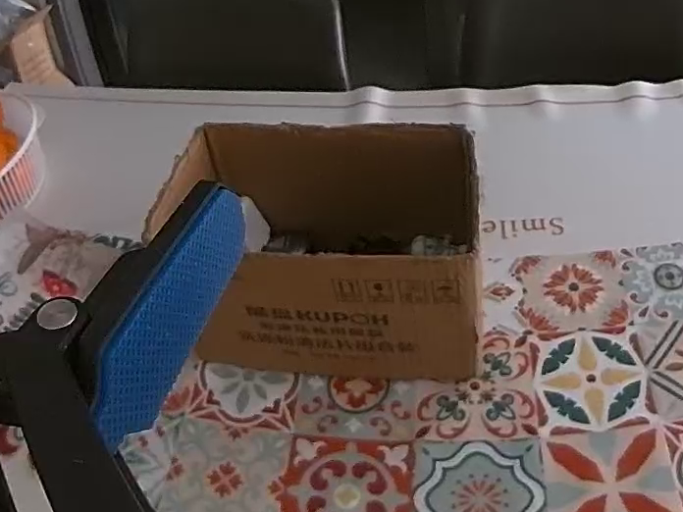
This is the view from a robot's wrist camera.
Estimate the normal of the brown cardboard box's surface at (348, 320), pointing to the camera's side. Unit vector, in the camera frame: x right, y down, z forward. (-0.14, 0.74, -0.65)
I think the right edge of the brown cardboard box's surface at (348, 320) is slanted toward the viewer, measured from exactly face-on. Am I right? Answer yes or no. Yes
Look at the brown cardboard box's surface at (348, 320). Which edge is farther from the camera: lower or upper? Lower
